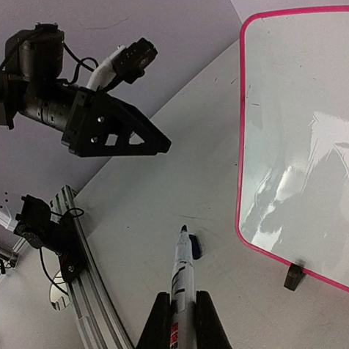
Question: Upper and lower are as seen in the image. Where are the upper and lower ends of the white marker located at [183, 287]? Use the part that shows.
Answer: [185, 226] and [182, 348]

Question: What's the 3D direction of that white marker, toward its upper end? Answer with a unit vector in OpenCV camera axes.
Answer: (0.05, -0.32, 0.95)

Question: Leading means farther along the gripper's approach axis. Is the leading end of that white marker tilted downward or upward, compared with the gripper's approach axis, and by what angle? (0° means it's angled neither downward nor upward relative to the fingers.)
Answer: downward by 8 degrees

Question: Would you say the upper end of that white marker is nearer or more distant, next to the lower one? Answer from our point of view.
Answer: more distant

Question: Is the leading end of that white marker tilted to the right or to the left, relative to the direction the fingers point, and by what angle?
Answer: to the right by 1 degree

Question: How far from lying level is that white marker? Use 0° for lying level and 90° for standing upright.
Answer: 28 degrees

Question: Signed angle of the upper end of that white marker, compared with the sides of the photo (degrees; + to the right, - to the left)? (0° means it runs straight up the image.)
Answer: 1

